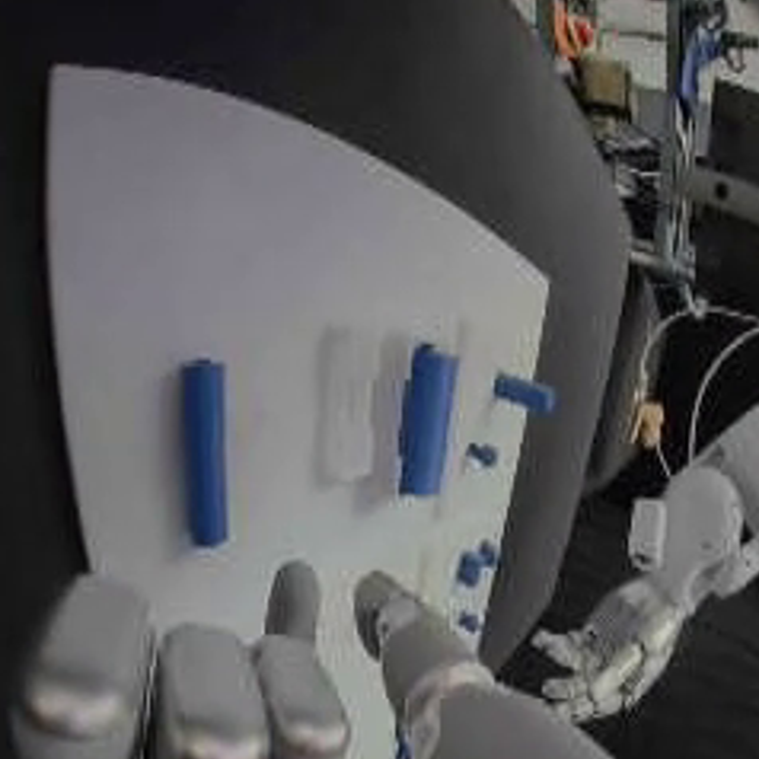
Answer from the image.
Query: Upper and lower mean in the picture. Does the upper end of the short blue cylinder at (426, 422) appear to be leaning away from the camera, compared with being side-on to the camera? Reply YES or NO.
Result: NO
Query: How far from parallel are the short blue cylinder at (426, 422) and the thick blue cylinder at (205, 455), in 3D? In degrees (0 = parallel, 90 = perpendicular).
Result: 2°
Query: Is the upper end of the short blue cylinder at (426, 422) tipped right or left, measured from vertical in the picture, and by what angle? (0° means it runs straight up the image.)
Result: Right by 6°
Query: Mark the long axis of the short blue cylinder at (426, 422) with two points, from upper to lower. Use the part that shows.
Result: (434, 346) and (418, 496)
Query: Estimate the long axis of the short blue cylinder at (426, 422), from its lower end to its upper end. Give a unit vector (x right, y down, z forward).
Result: [0.09, -0.99, -0.14]
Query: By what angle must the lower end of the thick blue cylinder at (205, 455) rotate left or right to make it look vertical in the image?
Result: Turn it left by 2°
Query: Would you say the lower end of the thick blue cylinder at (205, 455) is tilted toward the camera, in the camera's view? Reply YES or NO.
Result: NO
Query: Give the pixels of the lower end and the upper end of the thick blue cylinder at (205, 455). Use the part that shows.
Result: (210, 546) and (202, 361)
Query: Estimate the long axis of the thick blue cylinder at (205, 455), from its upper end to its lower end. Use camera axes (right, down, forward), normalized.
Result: [-0.12, 0.98, 0.13]
